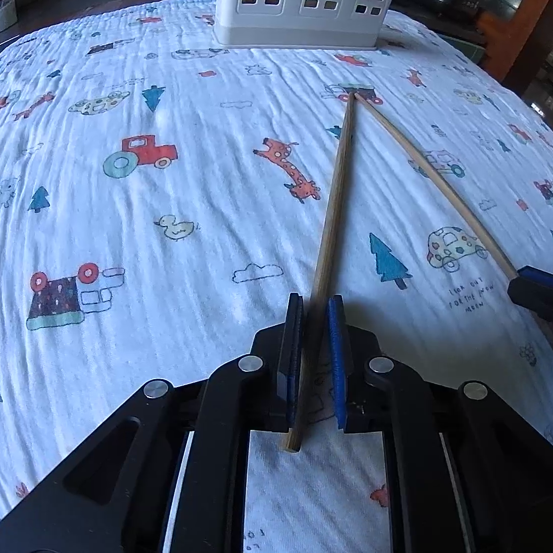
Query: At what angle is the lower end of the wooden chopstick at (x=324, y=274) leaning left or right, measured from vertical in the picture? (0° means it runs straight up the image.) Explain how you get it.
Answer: Ends: lower (x=292, y=452); upper (x=352, y=92)
Result: left by 10°
